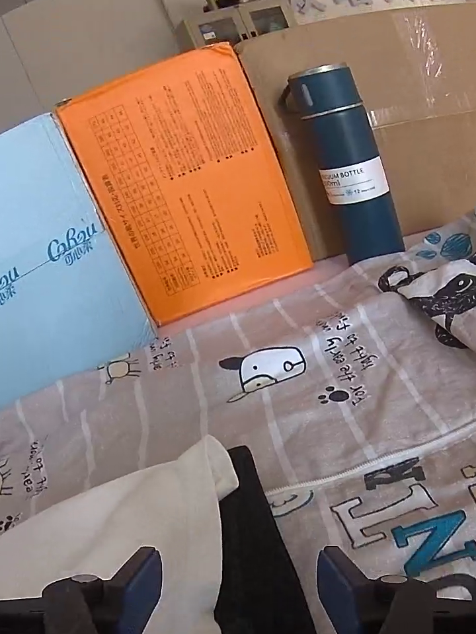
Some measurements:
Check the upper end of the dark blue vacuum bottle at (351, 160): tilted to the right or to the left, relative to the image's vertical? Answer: left
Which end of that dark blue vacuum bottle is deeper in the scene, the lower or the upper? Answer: lower
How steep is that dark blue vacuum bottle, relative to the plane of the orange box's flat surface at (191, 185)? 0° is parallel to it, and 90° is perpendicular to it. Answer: 3°
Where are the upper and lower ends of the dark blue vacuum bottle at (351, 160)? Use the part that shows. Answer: (319, 66) and (377, 258)
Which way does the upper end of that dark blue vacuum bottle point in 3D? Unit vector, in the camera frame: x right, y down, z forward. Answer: [-0.34, -0.86, -0.39]
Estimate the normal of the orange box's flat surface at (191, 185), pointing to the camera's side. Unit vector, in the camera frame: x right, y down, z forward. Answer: [0.11, 0.33, -0.94]
